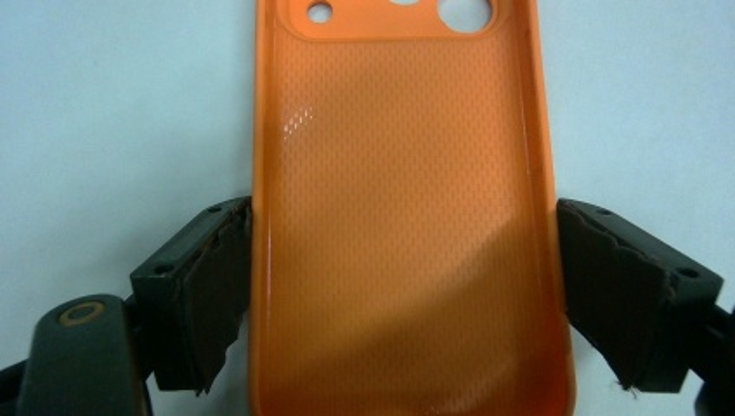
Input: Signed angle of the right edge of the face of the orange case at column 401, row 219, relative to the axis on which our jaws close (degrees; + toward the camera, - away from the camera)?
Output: 2
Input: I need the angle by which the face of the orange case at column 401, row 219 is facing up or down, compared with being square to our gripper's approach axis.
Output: 26 degrees up
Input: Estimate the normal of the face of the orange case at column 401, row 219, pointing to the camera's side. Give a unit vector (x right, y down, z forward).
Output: (-0.03, -0.15, -0.99)
